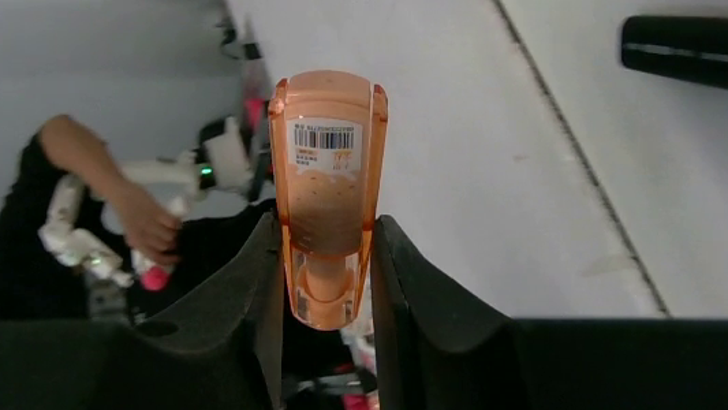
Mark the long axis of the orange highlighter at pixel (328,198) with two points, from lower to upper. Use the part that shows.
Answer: (323,329) and (332,71)
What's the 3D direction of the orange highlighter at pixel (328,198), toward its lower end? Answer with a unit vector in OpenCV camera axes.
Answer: (-0.07, 0.76, 0.65)
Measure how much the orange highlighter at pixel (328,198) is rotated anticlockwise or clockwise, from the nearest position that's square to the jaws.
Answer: 2° clockwise
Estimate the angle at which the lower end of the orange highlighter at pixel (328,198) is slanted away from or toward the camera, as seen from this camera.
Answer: 43° away
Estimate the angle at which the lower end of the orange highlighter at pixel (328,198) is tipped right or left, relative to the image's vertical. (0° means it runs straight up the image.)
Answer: 2° left
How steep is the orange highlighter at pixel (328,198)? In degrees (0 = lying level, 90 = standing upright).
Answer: 1°
